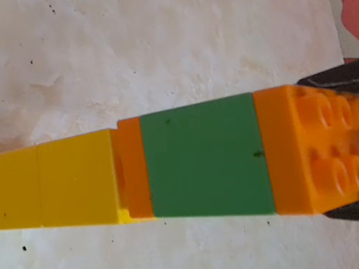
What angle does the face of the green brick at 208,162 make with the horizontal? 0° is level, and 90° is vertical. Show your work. Normal (right, down, forward): [-0.47, 0.04, -0.88]
Up: [0.85, -0.18, -0.50]
Result: 88 degrees
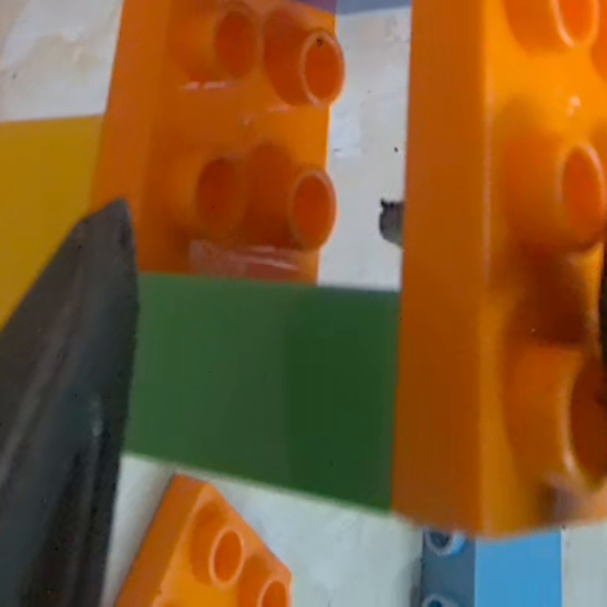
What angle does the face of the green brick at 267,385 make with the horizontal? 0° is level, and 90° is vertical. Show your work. Normal (right, down, forward): [-0.63, 0.02, -0.78]
Up: [0.73, 0.05, -0.69]
Result: 86 degrees
